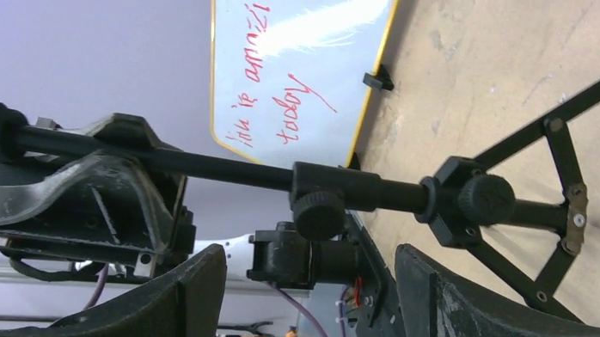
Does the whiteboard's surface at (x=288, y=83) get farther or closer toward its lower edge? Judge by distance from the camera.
Farther
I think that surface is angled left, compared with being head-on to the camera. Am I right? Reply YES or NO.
YES
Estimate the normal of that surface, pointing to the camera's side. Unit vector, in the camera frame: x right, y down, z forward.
[-0.50, 0.43, -0.75]
